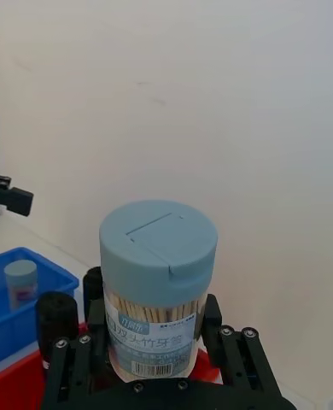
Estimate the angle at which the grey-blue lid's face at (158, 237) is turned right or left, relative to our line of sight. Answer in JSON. {"direction": "right", "degrees": 6}
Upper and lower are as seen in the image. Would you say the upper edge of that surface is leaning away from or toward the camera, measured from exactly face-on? away
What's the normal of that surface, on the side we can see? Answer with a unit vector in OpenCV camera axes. x=0.07, y=-0.86, z=-0.50
